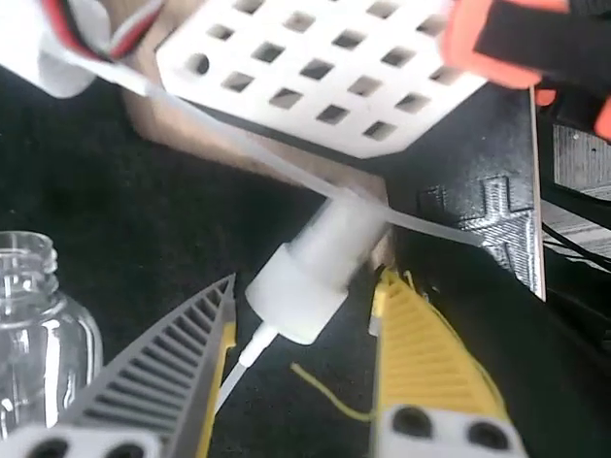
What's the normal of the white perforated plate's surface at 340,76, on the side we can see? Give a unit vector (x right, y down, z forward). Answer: [-0.02, 0.35, -0.94]
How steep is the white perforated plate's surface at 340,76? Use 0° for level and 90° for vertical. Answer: 4°.
